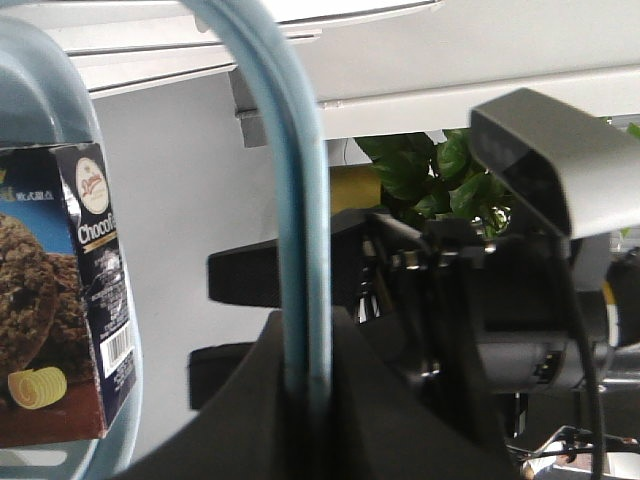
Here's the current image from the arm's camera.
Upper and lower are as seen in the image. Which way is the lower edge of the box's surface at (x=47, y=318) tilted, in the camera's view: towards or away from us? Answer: away
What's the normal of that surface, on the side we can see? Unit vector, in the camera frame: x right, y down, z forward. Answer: x=0.09, y=0.20, z=-0.98
